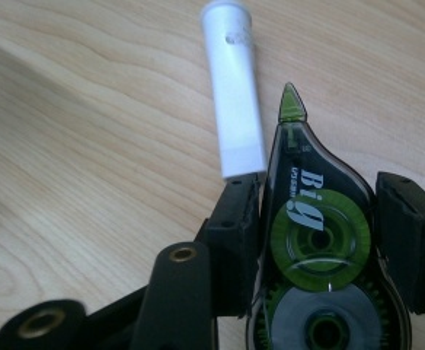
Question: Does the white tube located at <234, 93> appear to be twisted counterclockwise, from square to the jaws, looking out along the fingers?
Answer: yes

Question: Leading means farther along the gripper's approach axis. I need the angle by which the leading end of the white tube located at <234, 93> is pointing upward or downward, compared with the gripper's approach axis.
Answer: 55 degrees up

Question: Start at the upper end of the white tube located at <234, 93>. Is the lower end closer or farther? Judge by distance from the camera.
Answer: closer

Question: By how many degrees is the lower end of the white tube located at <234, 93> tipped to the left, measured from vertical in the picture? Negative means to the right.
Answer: -8

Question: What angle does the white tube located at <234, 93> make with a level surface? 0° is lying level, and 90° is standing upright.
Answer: 3 degrees

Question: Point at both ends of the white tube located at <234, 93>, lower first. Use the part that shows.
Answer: <245, 176> and <221, 0>

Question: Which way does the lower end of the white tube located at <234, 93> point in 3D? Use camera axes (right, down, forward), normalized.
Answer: (0.10, 0.94, -0.32)

